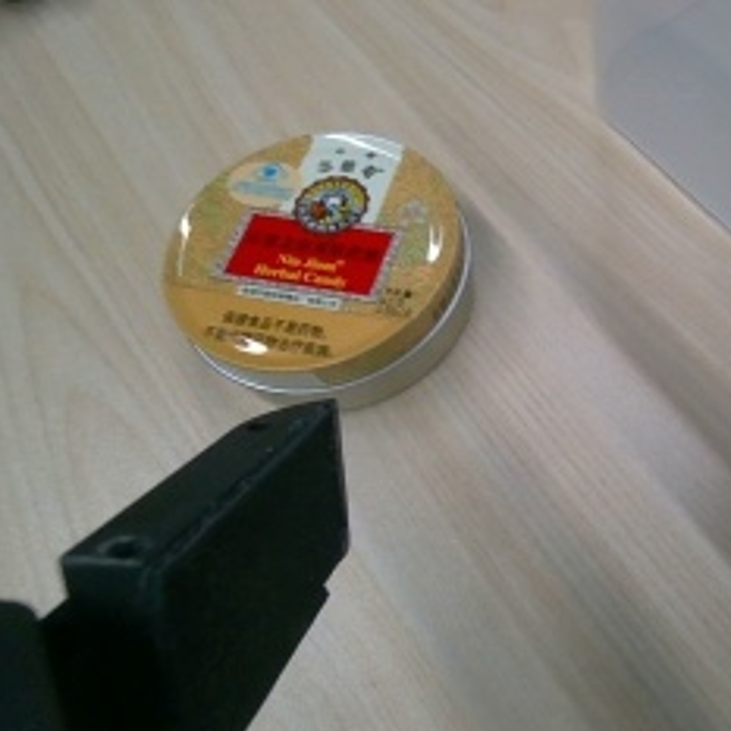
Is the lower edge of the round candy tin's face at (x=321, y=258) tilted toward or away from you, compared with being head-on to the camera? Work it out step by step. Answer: Normal (right, down, forward): [-0.28, -0.46, -0.84]
Result: toward me
